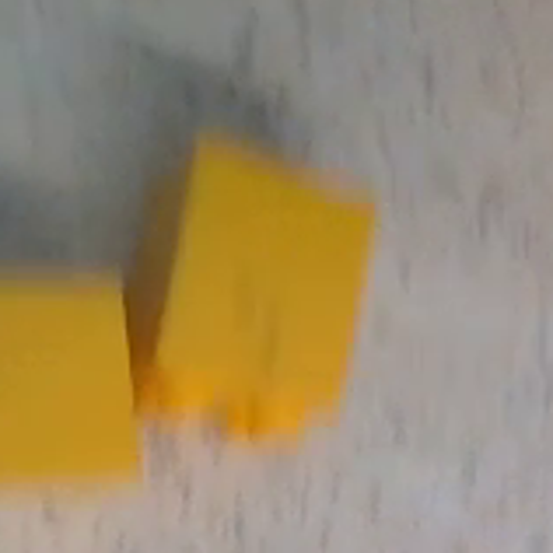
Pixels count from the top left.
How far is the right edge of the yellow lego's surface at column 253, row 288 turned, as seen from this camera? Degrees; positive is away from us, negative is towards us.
19
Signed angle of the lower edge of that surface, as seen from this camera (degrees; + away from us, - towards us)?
-8
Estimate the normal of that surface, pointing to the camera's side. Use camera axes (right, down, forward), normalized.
x=0.33, y=-0.14, z=-0.93
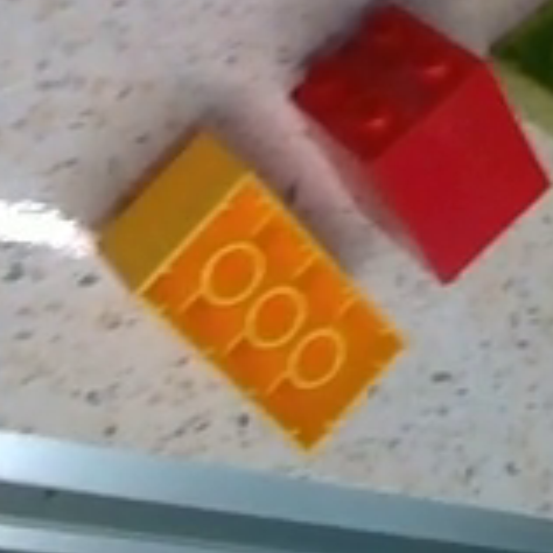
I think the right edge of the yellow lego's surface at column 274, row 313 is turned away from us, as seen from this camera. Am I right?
yep
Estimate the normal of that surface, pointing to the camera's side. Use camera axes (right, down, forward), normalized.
x=0.48, y=0.48, z=-0.73
